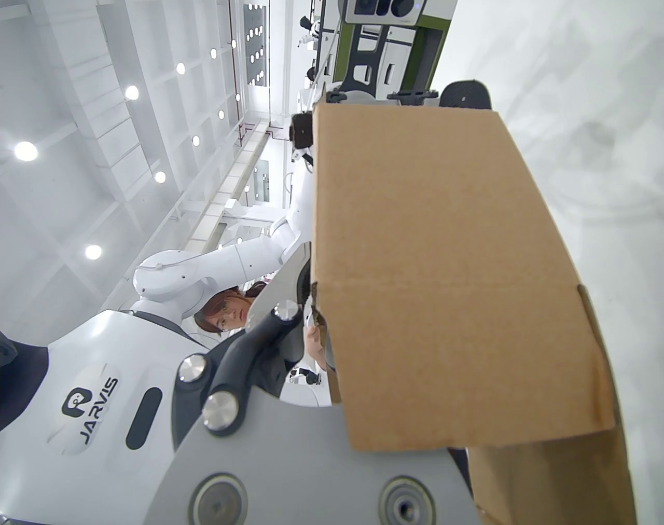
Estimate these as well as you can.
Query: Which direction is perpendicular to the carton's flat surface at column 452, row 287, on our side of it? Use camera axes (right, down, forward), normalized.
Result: (0.05, -0.38, -0.93)
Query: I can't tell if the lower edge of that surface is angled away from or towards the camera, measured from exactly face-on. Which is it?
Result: towards the camera
